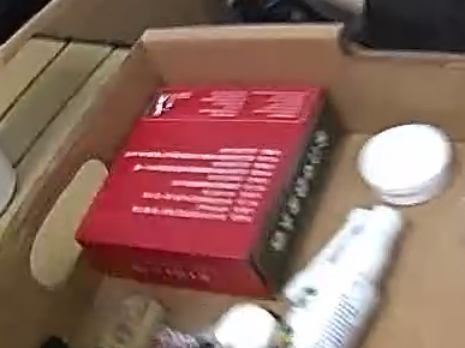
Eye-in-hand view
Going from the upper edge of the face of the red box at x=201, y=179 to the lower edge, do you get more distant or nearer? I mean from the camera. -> nearer
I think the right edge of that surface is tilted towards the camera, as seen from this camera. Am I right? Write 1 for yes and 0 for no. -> 1
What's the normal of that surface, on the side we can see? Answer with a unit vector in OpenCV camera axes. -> x=-0.39, y=-0.62, z=-0.68
